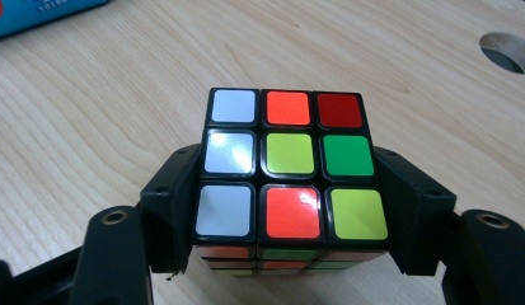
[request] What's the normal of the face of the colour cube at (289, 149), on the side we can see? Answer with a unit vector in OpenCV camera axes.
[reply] [0.08, -0.49, -0.87]
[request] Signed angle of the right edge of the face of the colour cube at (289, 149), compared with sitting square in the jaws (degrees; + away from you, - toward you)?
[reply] 3
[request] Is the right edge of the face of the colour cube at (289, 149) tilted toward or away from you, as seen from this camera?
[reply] away
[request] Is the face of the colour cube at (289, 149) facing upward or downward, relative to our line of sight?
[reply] up
